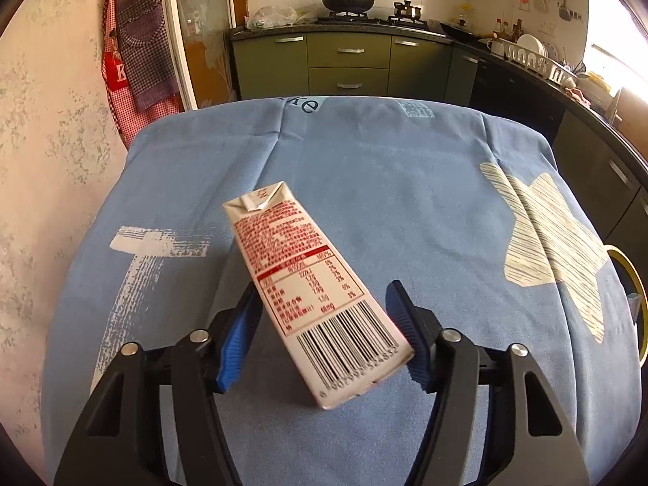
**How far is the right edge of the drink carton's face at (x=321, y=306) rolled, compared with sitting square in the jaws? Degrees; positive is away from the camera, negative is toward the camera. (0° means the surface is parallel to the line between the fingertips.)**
-2

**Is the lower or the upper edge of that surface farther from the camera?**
Upper.

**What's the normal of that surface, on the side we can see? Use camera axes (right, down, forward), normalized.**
[-0.02, -0.60, -0.80]

